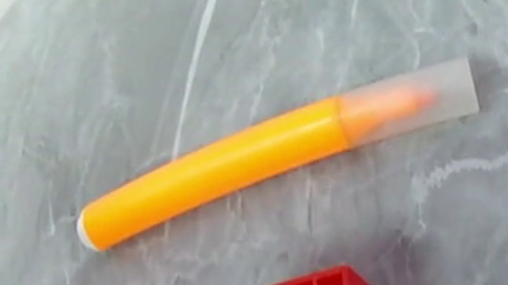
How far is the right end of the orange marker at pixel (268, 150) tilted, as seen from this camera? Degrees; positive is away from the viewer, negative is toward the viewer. -24
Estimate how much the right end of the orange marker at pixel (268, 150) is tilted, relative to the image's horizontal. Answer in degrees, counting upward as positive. 21
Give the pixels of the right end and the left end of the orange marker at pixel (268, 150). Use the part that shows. (473, 84) and (80, 238)
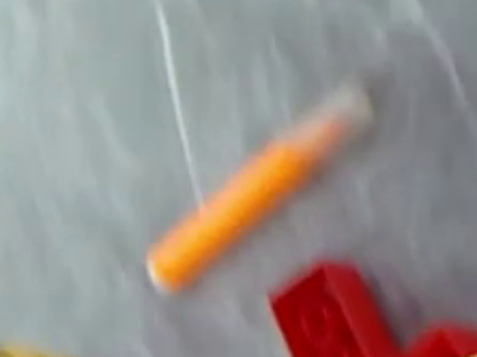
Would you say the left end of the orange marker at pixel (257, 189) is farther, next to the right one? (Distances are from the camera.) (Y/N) Y
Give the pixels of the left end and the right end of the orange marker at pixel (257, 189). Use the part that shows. (153, 282) and (368, 96)
